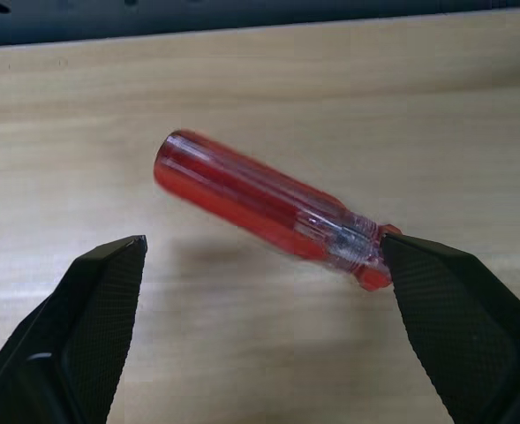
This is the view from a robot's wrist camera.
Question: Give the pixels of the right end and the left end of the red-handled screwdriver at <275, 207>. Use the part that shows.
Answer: <397, 269> and <160, 149>

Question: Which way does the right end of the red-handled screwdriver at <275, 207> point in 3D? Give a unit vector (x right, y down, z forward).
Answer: x=0.89, y=0.45, z=-0.10

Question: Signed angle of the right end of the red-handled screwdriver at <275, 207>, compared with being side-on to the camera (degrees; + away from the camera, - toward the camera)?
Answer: -4

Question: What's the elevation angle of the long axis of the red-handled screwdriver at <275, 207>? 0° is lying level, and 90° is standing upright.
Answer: 2°

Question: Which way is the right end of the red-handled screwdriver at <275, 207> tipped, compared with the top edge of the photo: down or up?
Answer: down

